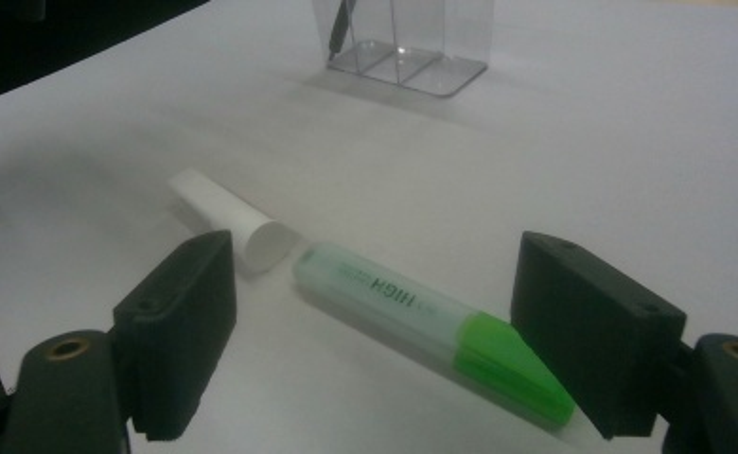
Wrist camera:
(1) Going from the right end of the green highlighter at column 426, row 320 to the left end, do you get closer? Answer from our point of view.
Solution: no
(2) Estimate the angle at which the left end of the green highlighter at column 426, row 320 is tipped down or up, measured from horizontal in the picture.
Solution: 28 degrees up
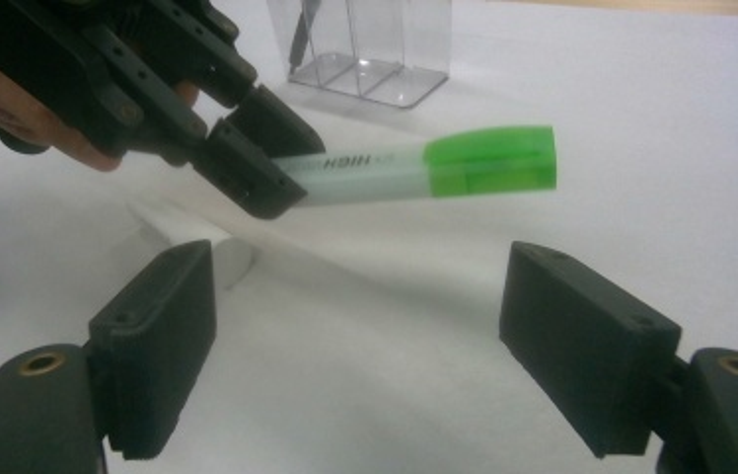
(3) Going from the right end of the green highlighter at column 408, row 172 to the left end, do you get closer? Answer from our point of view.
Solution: no
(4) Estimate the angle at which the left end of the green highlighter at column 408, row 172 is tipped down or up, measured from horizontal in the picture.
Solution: 6 degrees down
